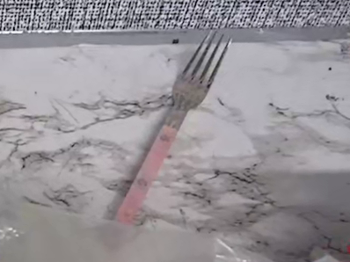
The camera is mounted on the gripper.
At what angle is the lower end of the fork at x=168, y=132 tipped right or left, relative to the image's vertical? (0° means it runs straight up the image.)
left by 27°
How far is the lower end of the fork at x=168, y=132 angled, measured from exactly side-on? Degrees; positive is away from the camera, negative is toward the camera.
-49
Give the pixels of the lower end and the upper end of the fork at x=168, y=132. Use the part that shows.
x=122, y=223 and x=217, y=33
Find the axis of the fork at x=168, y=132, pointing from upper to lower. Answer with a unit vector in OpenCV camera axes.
(-0.28, 0.61, -0.74)
